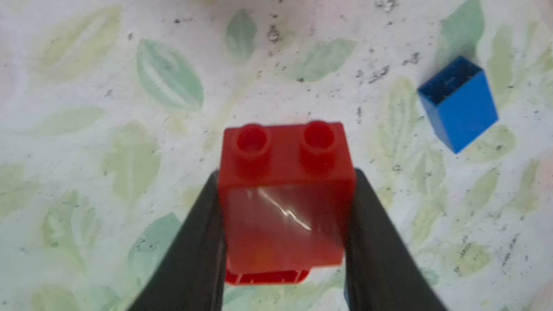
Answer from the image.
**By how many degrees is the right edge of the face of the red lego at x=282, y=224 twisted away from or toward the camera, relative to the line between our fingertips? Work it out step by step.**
Normal (right, down, forward): [0.02, 0.72, -0.69]
Line between the fingertips: [1.00, 0.00, -0.04]
Result: Away by 3 degrees

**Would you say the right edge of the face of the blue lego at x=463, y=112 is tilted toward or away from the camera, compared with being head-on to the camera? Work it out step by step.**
Normal (right, down, forward): [0.27, 0.63, -0.73]
Result: Away

